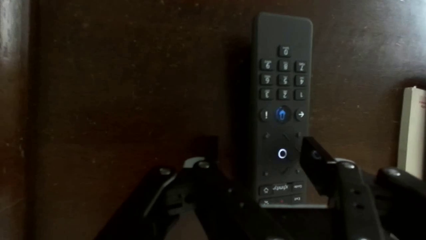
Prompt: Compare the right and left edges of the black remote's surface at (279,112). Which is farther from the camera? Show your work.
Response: Normal (right, down, forward): (0.31, 0.04, -0.95)
Result: the right edge

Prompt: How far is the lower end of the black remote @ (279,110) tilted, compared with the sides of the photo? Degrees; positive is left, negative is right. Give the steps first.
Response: Ends: lower (277,207); upper (282,10)
Result: 2

